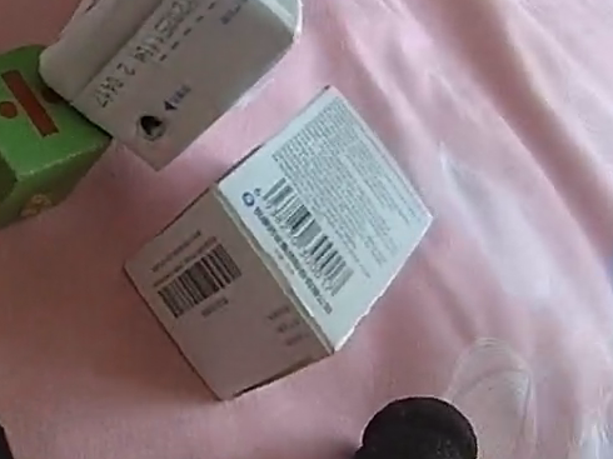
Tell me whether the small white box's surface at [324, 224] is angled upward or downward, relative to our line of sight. up
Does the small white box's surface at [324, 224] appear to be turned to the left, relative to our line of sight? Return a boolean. false
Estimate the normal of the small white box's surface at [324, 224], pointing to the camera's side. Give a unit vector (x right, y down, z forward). x=0.61, y=-0.39, z=-0.69
